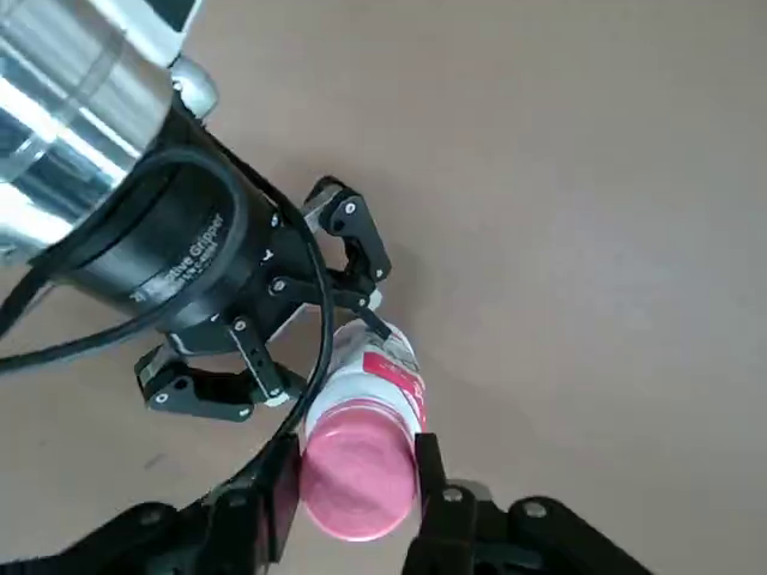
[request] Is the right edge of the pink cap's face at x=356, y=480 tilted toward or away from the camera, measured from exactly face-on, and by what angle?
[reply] 4 deg toward.
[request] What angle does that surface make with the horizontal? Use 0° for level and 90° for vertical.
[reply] 10 deg.
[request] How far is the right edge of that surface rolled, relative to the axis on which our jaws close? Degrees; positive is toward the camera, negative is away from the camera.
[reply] 0
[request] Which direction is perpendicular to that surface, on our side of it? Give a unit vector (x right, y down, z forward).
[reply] [-0.02, -0.10, -0.99]
